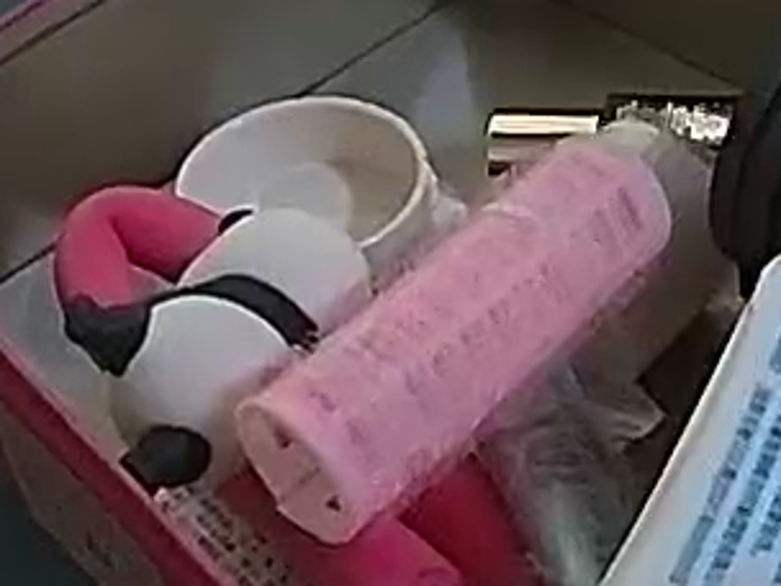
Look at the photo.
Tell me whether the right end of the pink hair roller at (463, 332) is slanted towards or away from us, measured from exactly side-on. away from us
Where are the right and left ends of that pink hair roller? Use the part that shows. (652, 157) and (270, 501)
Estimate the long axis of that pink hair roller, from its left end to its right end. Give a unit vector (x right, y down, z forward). [0.68, -0.58, 0.45]
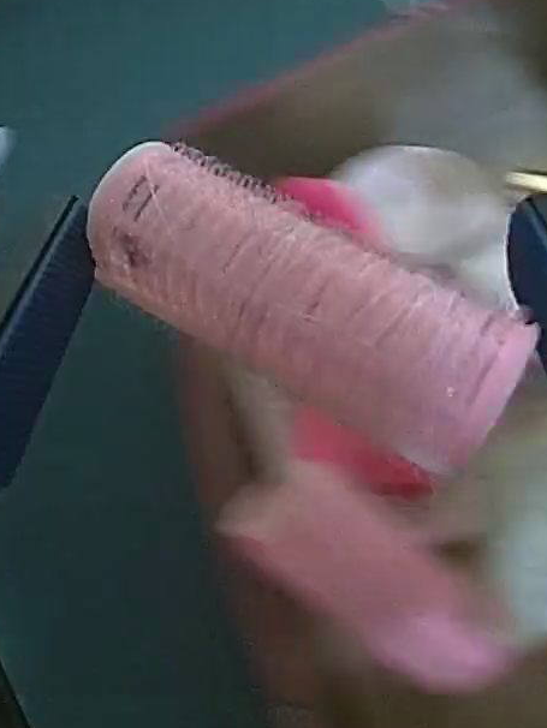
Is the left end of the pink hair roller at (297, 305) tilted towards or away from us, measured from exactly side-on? away from us
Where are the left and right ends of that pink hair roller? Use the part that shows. (100, 181) and (501, 413)
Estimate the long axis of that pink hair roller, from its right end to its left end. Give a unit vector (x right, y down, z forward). [-0.81, -0.52, 0.27]
